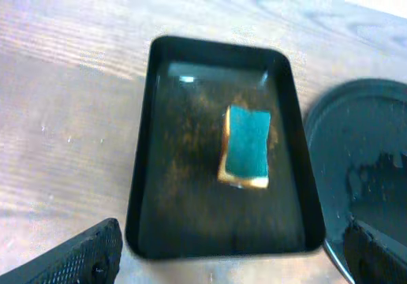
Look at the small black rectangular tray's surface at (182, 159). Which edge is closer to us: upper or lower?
the lower edge
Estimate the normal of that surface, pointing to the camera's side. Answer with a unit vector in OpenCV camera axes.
[0.11, -0.48, -0.87]
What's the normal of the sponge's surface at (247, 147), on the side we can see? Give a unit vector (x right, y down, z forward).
[0.11, -0.47, -0.88]
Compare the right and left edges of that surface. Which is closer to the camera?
the left edge
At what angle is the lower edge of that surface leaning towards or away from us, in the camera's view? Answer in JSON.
{"direction": "towards", "degrees": 28}
